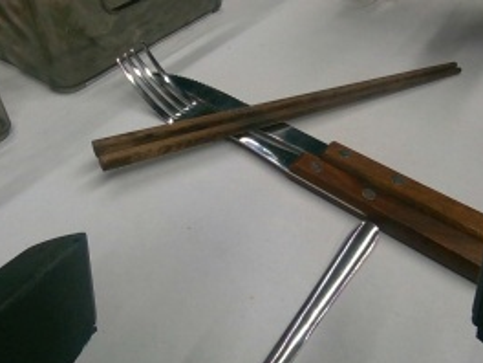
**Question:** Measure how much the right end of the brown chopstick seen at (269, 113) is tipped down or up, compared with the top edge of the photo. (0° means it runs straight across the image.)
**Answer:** up by 14 degrees

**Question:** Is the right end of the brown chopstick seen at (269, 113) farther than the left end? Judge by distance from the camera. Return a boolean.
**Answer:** true

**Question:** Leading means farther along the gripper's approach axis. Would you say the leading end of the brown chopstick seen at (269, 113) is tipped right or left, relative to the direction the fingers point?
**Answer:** right

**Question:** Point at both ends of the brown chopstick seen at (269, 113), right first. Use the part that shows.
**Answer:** (459, 65) and (96, 157)

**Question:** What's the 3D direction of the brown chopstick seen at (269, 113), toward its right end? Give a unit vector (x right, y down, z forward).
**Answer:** (0.85, -0.28, 0.45)

